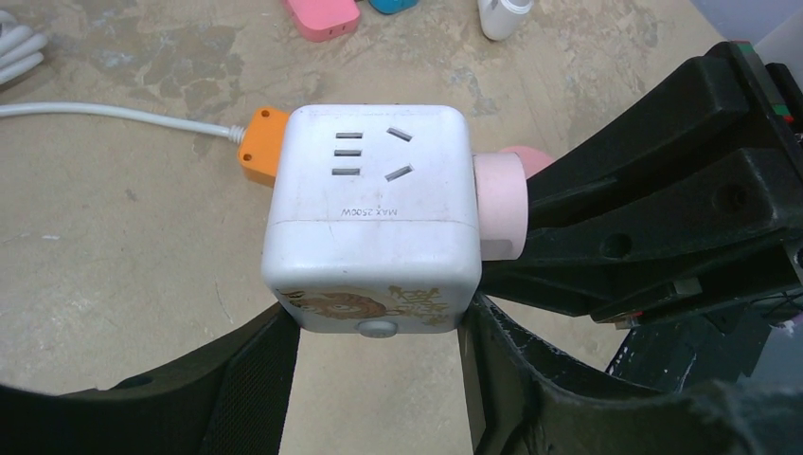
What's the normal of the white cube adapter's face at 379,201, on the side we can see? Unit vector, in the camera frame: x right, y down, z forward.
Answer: (0.00, -0.50, -0.87)
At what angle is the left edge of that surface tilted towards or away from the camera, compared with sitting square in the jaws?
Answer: 0°
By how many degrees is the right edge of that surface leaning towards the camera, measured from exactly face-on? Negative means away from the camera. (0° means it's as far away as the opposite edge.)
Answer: 3
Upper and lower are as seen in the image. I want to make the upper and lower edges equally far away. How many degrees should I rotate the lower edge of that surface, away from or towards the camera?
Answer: Turn it away from the camera by 33°
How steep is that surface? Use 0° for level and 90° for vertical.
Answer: 22°
